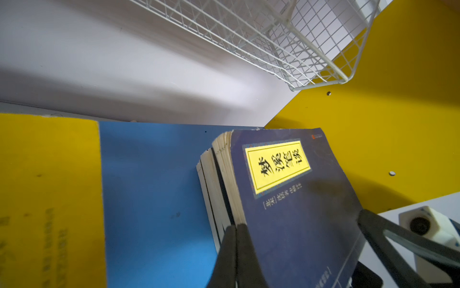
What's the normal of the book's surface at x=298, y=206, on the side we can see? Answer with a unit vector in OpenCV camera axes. (0.59, -0.40, -0.70)
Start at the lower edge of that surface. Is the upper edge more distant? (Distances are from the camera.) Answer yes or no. Yes
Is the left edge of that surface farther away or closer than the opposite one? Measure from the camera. Closer
